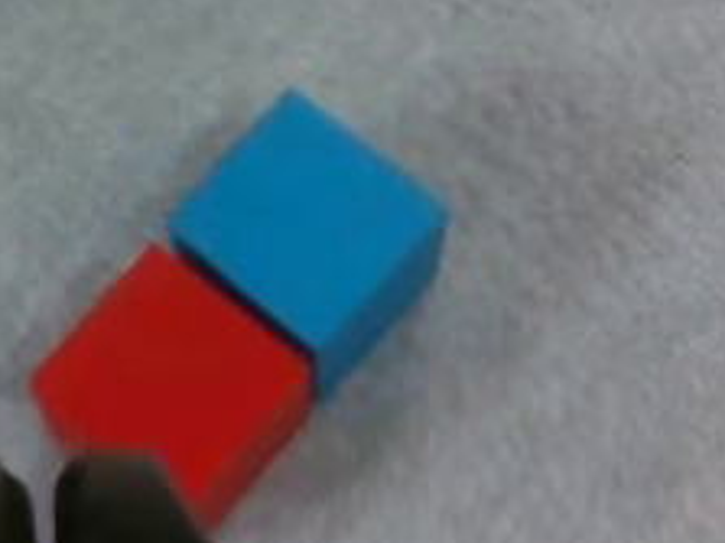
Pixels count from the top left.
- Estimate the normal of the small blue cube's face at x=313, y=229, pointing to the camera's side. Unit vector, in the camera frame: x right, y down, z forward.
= x=0.04, y=-0.34, z=-0.94
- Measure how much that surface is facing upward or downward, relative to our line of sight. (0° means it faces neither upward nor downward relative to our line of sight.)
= 21 deg up
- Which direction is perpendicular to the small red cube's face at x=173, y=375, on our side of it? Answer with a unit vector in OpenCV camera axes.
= x=0.02, y=-0.29, z=-0.96
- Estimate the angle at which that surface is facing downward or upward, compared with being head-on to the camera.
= 14 deg up
